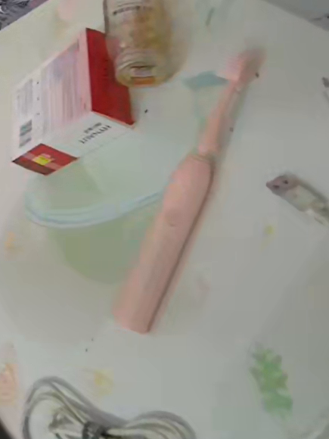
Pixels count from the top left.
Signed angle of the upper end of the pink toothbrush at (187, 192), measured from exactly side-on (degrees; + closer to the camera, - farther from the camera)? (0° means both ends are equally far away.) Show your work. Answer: Ends: upper (250, 51); lower (126, 329)
Axis, lower to upper (right, down, forward): x=0.42, y=-0.90, z=-0.08
Result: 2
